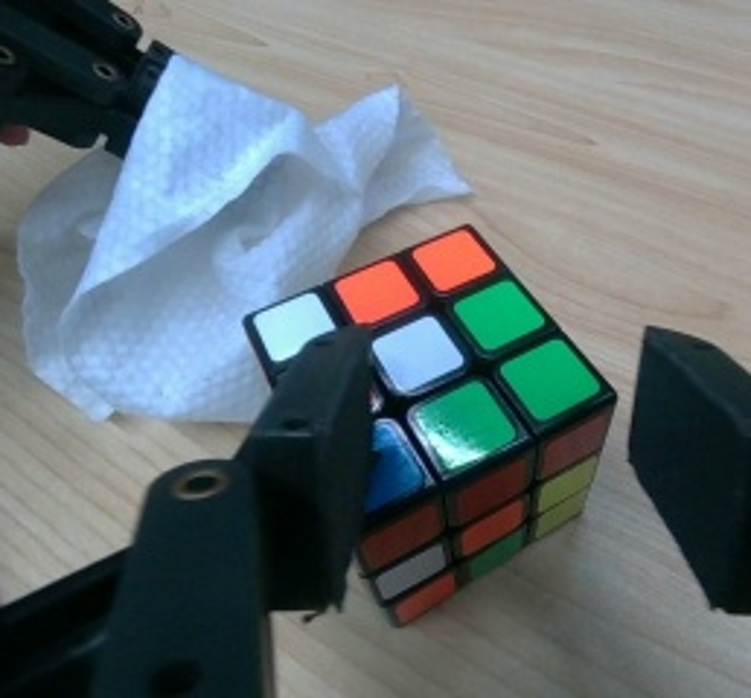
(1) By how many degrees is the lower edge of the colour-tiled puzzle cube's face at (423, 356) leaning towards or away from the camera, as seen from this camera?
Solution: 34° towards the camera
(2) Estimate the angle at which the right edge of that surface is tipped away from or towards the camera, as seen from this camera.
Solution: 2° towards the camera
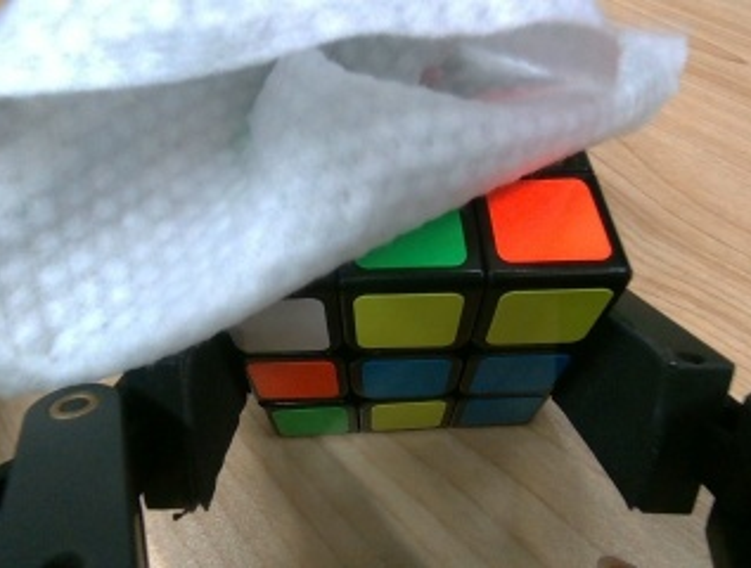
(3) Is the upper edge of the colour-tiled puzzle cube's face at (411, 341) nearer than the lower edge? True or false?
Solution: true
